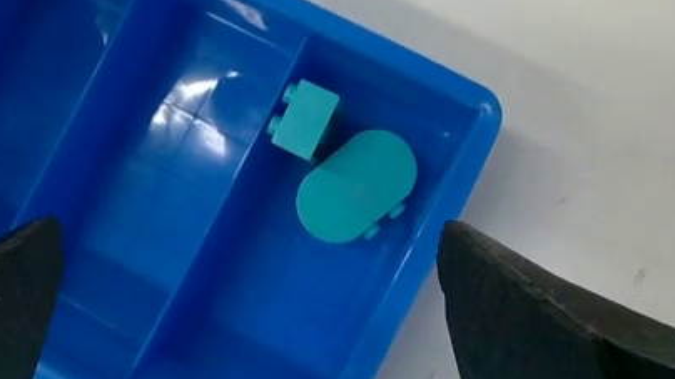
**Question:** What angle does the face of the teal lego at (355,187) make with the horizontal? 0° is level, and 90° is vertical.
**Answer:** 1 degree

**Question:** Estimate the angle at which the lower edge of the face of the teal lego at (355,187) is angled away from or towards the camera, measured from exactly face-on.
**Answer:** 0 degrees

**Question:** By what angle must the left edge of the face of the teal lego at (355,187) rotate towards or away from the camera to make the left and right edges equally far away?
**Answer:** turn it away from the camera by 2 degrees

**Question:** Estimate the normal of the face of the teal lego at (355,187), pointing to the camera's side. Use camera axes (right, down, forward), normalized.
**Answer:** [0.01, 0.00, -1.00]

